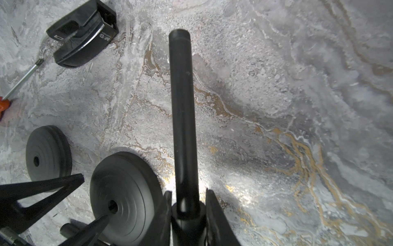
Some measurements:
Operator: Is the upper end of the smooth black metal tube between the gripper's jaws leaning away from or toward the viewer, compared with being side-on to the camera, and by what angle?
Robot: toward by 1°
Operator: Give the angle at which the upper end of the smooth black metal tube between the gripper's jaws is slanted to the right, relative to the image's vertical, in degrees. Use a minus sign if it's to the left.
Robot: -3
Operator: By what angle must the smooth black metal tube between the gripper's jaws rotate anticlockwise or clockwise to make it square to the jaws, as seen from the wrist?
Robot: turn it clockwise by 4°
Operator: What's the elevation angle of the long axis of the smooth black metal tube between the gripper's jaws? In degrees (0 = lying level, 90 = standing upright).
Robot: 1°
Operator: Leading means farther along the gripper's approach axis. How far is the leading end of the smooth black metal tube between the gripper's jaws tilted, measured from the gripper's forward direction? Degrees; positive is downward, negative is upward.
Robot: -64
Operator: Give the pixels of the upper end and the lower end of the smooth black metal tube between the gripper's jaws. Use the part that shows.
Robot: (179, 29) and (187, 218)
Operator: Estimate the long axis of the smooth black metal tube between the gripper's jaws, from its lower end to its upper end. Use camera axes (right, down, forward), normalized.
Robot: (-0.05, -1.00, -0.02)
